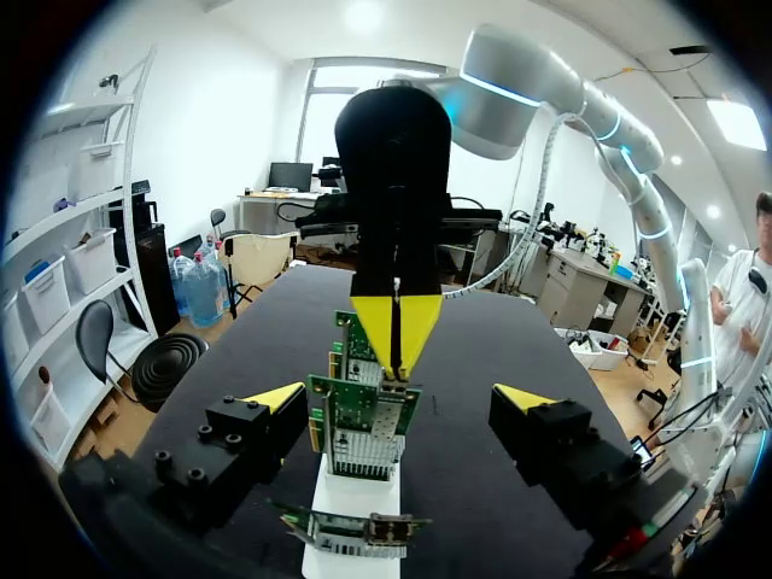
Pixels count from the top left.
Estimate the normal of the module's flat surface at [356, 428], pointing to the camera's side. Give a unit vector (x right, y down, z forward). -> [-0.08, 0.31, -0.95]
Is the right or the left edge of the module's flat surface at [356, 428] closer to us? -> The right edge.
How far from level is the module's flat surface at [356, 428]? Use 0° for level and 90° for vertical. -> 83 deg.
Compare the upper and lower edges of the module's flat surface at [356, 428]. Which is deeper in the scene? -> The lower edge.
